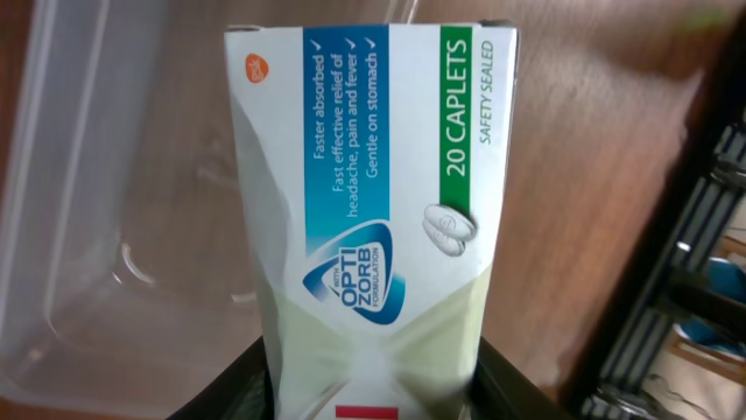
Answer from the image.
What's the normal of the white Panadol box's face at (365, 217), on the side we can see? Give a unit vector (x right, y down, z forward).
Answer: [-0.05, 0.12, -0.99]
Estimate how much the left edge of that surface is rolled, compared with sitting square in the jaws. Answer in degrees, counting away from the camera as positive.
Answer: 3
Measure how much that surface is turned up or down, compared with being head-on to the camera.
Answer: Down by 8 deg
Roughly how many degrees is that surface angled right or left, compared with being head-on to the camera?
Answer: Left by 4 deg
